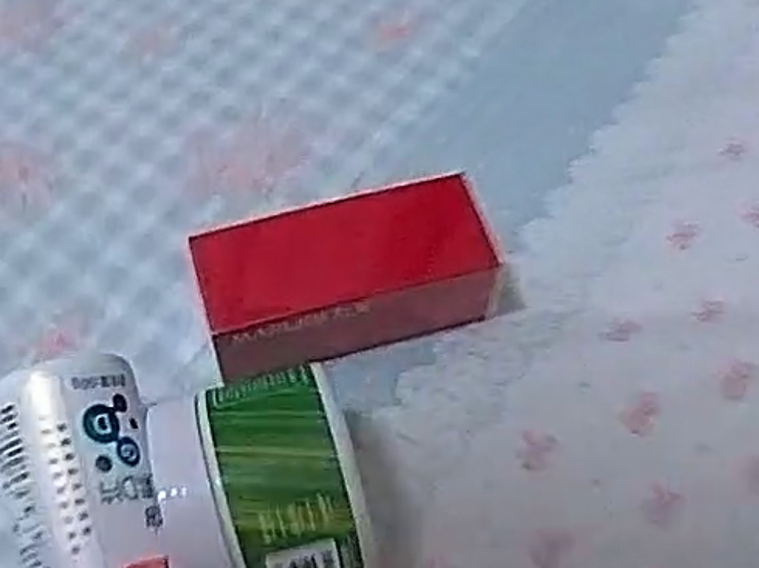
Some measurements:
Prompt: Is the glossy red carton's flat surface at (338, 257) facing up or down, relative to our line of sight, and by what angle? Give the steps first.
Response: Normal (right, down, forward): [0.02, -0.51, -0.86]
Result: up by 32 deg

